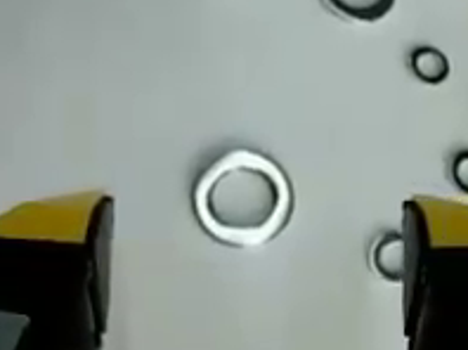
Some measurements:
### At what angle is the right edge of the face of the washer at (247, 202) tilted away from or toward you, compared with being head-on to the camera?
away from me by 3 deg

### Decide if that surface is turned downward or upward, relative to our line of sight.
upward

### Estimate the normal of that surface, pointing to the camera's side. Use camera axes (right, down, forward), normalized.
(0.02, -0.27, -0.96)

